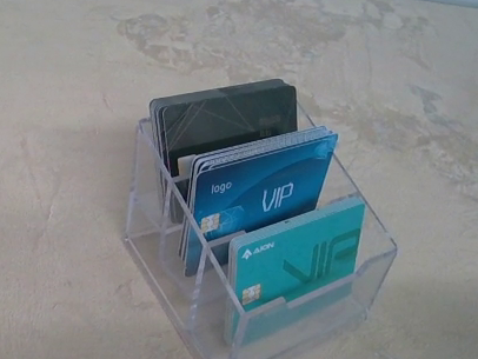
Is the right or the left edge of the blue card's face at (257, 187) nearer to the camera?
the left edge

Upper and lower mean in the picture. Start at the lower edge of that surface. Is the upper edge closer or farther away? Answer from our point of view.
closer

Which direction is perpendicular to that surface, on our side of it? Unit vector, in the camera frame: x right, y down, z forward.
(0.69, 0.33, -0.64)

